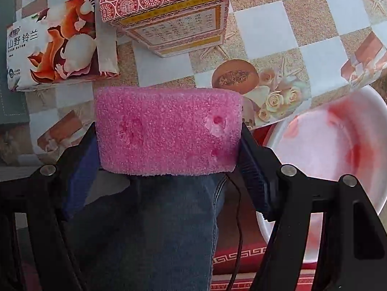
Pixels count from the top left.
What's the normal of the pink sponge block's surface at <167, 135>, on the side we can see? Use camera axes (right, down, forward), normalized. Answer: x=0.10, y=0.33, z=-0.94
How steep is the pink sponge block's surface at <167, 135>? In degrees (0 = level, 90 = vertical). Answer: 12 degrees
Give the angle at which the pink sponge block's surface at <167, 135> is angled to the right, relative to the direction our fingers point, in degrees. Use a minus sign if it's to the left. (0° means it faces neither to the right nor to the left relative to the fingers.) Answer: -1
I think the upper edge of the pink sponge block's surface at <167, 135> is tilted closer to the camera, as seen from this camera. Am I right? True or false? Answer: True
